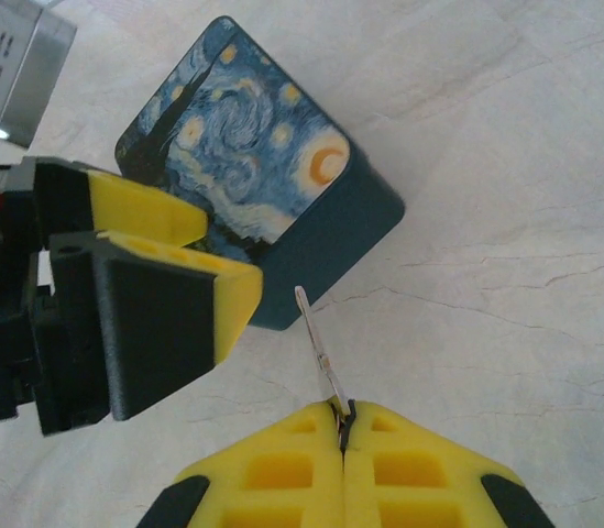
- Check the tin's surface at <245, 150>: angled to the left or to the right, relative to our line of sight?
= to the left
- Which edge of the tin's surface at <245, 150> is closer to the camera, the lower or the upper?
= the lower edge
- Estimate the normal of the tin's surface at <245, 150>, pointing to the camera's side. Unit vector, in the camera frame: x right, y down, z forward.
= (-0.54, -0.22, -0.81)
